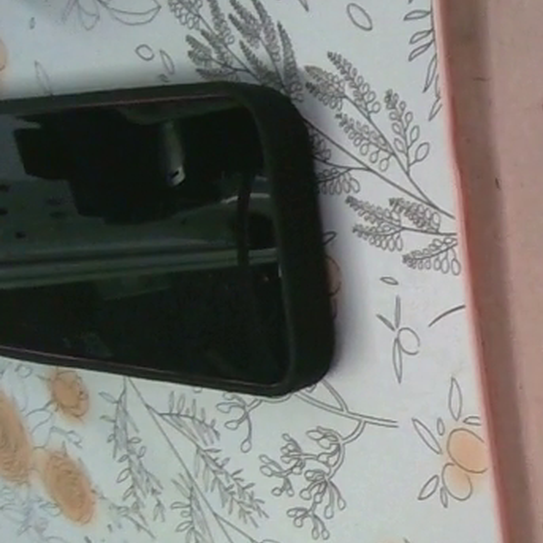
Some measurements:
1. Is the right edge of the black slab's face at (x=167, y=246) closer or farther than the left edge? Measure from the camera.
closer
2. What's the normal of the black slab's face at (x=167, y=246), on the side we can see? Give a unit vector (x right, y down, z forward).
(-0.79, 0.13, -0.60)
